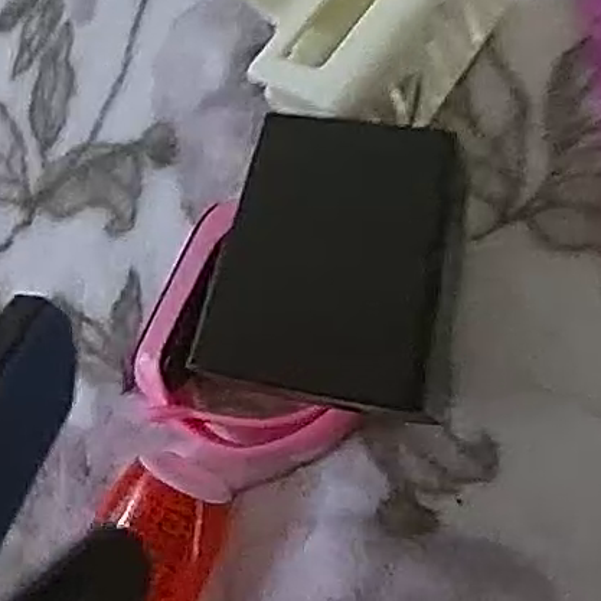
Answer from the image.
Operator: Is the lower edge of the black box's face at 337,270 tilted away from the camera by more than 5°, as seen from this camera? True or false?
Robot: False.
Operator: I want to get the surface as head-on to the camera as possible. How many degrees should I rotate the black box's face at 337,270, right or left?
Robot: Turn it 13° right.
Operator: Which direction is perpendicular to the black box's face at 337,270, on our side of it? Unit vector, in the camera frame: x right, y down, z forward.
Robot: x=-0.25, y=-0.22, z=-0.94
